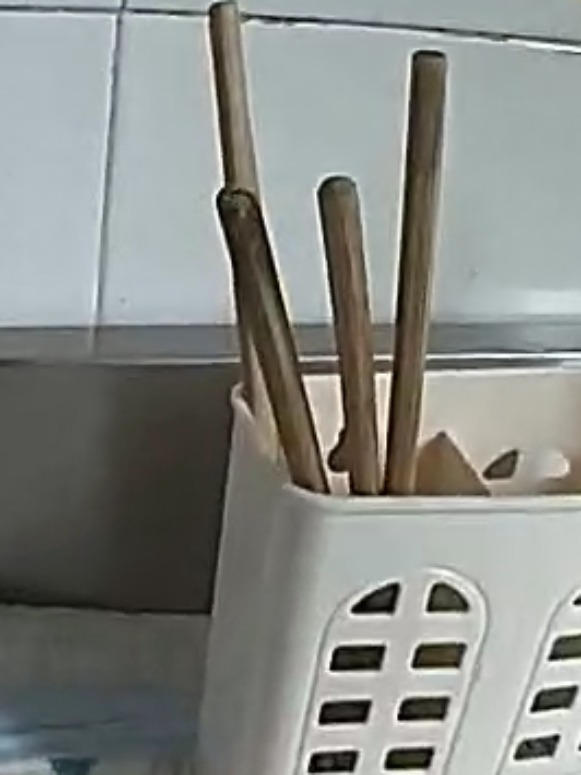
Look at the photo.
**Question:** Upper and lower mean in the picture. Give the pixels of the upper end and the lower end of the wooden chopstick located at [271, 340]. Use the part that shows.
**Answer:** [232, 185] and [309, 495]

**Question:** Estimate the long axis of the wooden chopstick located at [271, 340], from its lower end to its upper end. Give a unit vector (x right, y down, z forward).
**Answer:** (-0.16, -0.66, -0.73)

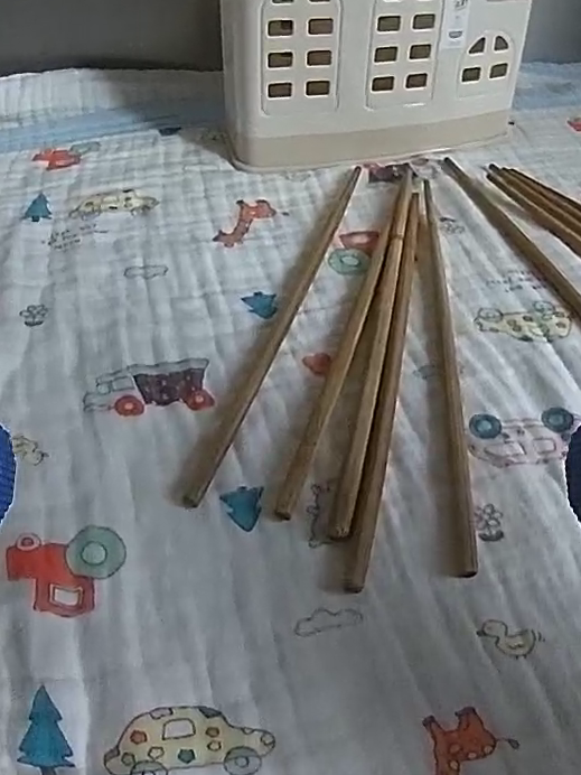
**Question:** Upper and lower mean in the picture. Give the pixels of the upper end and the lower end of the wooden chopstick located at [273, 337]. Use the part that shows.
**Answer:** [358, 166] and [187, 505]

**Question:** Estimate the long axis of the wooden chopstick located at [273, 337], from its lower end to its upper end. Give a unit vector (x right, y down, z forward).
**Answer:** (0.33, -0.73, 0.60)

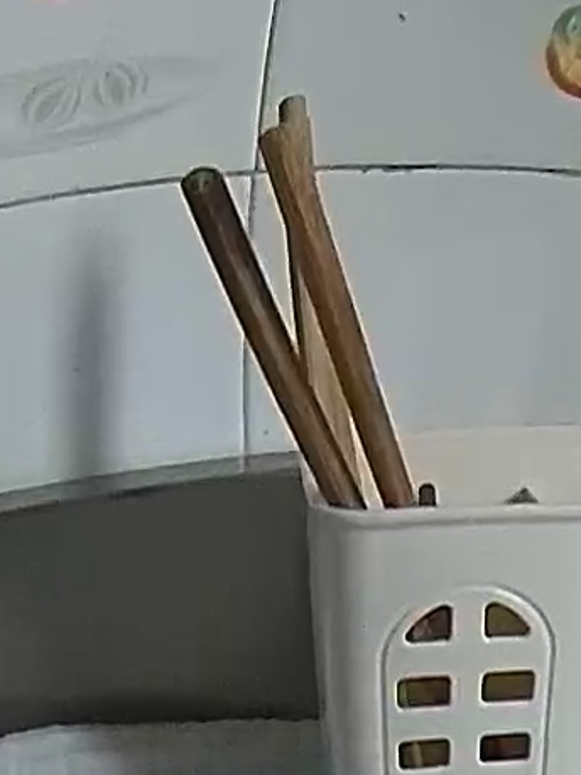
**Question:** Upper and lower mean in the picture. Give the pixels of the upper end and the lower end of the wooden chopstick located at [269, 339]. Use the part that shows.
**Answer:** [196, 169] and [349, 510]

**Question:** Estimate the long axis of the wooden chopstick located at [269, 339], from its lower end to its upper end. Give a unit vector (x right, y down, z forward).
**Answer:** (-0.38, -0.77, -0.51)

